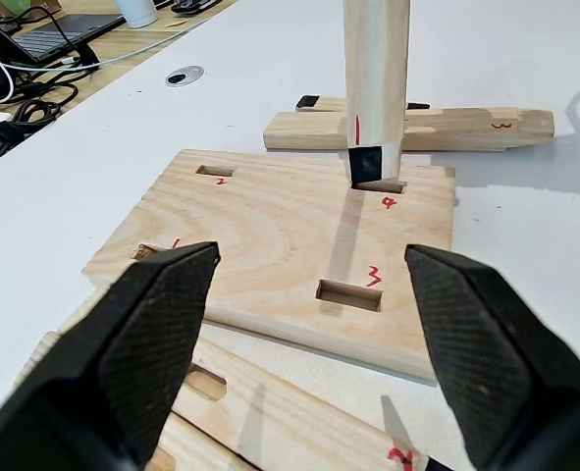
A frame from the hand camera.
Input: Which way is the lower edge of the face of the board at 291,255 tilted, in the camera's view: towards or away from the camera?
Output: Towards the camera.
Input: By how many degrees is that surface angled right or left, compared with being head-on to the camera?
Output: 14° left.
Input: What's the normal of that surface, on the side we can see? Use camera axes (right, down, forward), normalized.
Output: (-0.21, -0.59, -0.78)
